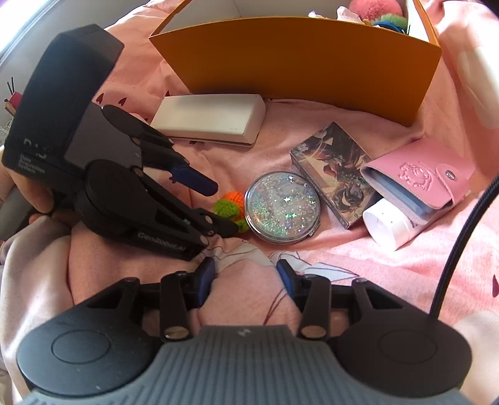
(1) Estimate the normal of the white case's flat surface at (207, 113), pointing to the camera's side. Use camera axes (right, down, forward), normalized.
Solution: (-0.33, -0.26, -0.91)
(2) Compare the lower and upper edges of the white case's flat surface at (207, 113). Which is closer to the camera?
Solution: Lower.
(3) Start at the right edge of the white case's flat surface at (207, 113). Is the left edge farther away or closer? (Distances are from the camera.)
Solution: Farther away.
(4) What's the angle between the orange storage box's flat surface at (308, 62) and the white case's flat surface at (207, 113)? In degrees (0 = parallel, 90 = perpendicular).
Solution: 86 degrees.
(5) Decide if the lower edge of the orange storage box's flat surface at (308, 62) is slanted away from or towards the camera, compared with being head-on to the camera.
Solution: Away.
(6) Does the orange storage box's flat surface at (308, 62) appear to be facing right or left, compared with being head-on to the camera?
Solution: Left.
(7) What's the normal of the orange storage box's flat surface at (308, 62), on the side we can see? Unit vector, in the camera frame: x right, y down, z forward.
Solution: (-0.35, 0.91, -0.21)
